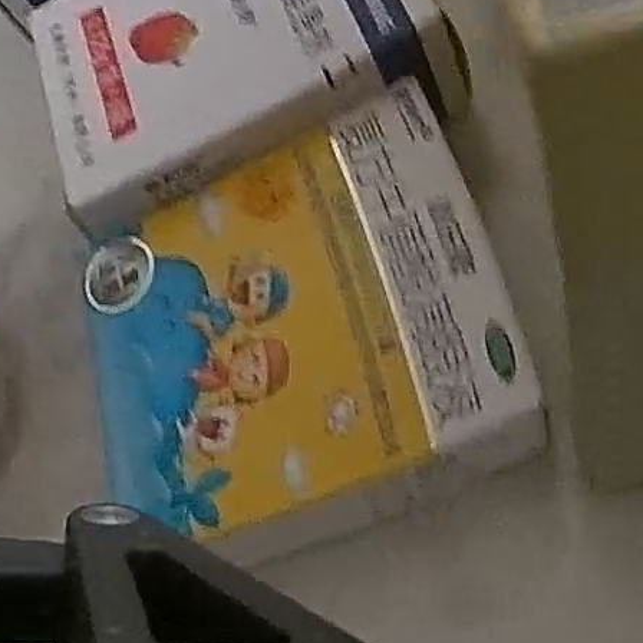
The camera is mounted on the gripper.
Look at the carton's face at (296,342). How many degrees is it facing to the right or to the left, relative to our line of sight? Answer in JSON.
{"direction": "left", "degrees": 18}
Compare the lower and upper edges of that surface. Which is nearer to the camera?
Lower.
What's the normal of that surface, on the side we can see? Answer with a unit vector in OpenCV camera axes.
[-0.26, -0.38, -0.89]
